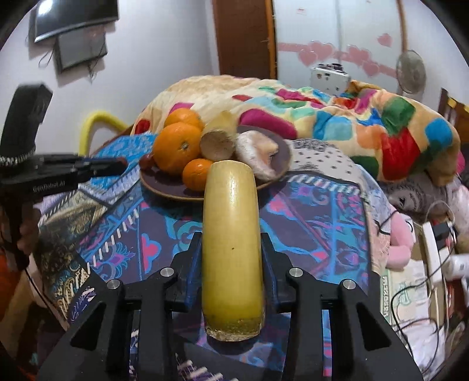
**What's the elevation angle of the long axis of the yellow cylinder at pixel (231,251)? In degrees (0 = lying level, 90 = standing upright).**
17 degrees.

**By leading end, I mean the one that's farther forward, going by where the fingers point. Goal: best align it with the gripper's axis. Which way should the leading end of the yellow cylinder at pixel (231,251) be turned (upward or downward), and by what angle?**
Turn it 44 degrees down.

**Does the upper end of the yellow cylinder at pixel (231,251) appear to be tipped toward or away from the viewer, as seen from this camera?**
Away.

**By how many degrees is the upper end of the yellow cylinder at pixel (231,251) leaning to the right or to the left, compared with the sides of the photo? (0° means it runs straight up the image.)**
0 degrees.

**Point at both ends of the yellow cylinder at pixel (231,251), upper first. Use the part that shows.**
(230,160) and (232,341)

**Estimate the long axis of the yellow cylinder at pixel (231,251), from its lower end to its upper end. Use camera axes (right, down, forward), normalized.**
(-0.02, -0.84, 0.54)

